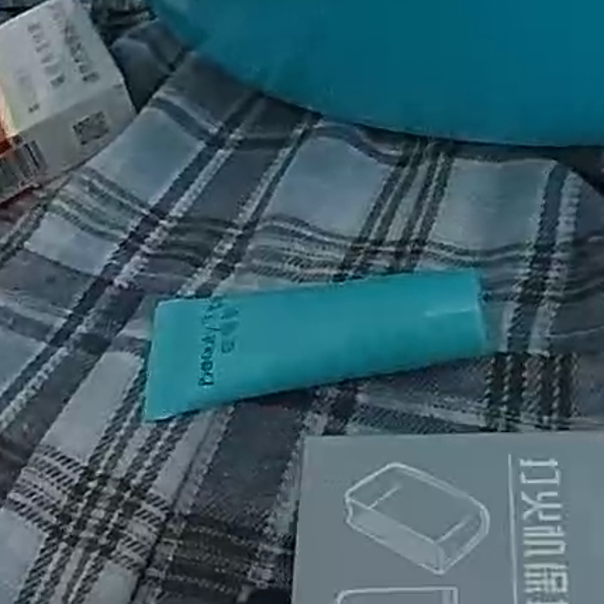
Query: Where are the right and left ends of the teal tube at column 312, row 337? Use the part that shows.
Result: column 492, row 311 and column 133, row 365
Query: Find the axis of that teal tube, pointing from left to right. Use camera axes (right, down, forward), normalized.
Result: x=0.95, y=-0.15, z=-0.28
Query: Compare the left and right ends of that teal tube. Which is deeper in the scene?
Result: The left end.
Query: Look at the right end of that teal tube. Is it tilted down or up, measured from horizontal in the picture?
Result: Up.
